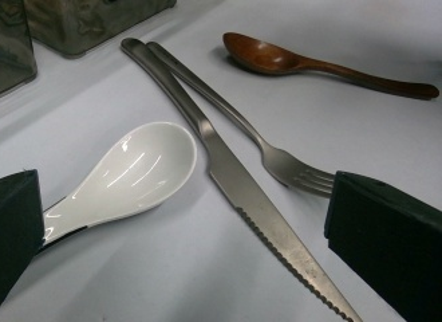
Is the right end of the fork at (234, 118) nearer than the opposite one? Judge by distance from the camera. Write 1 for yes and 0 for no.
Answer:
1
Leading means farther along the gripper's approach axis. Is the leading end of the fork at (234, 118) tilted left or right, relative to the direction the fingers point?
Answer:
left
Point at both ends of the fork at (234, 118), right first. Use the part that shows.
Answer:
(324, 201) and (150, 40)
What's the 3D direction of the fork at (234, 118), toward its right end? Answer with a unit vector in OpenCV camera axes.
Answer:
x=0.64, y=0.69, z=-0.34
